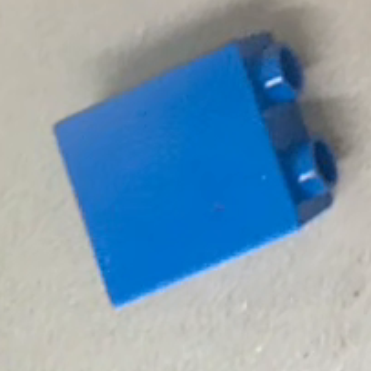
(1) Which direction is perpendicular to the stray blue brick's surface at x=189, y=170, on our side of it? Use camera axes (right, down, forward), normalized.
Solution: [-0.44, 0.19, -0.88]
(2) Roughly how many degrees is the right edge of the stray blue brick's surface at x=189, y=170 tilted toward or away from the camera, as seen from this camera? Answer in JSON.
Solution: {"direction": "toward", "degrees": 27}
